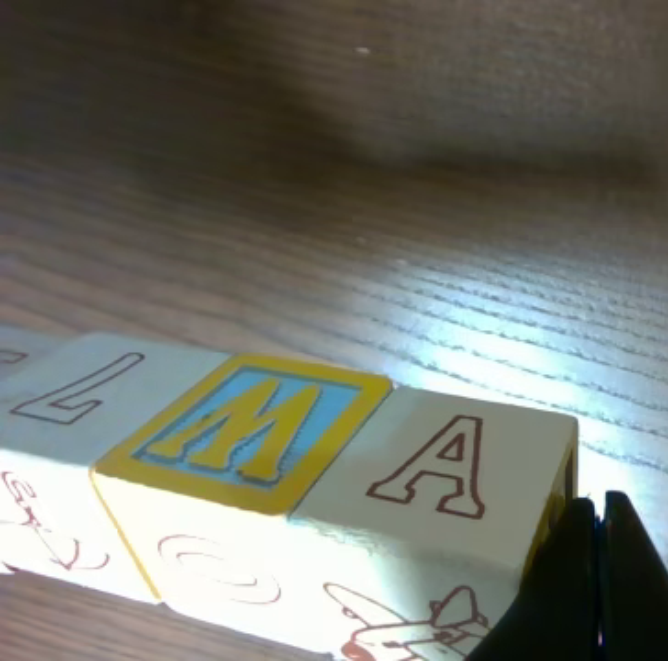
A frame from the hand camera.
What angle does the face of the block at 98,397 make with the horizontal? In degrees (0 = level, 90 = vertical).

74 degrees

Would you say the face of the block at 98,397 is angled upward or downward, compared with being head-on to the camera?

upward

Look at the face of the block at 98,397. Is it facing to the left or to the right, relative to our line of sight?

to the left

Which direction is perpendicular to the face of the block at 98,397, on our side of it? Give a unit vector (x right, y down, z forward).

x=-0.21, y=-0.85, z=-0.49

